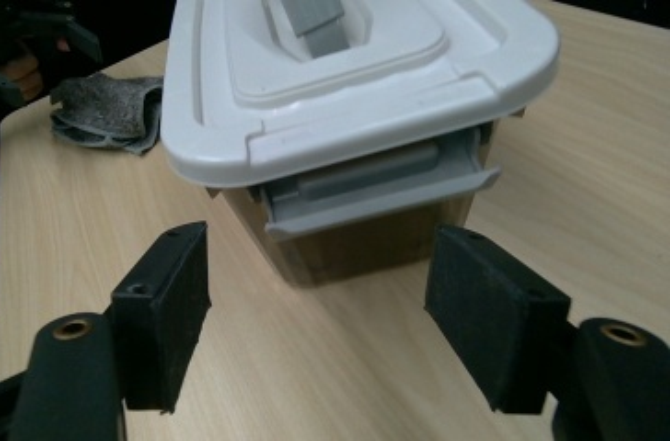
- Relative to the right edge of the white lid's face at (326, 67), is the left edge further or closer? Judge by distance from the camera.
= Further
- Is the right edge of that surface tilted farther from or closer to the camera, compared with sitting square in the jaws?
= Closer
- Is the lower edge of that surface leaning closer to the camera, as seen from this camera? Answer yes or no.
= Yes
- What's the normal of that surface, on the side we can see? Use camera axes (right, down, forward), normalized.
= [-0.11, -0.61, -0.78]
